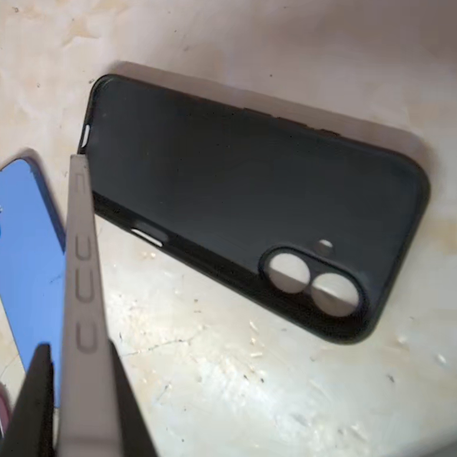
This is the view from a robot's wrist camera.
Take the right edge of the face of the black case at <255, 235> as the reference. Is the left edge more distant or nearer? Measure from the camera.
more distant
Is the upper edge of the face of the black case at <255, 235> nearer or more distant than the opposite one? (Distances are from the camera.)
nearer
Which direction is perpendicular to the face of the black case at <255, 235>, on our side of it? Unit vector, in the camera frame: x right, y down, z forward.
x=-0.28, y=0.30, z=-0.91
